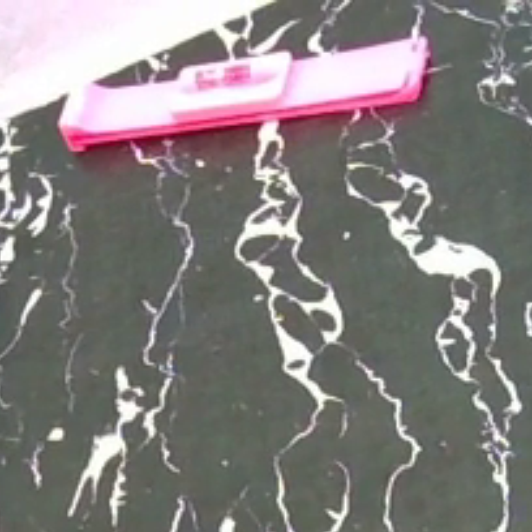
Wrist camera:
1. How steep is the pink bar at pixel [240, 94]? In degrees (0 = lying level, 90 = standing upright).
2°.
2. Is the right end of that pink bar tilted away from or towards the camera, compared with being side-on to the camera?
Towards.
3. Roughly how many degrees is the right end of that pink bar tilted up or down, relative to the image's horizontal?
Up by 8°.
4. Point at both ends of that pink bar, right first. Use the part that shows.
[427, 67] and [59, 122]
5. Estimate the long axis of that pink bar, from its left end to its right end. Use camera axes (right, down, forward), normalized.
(0.94, -0.06, -0.35)
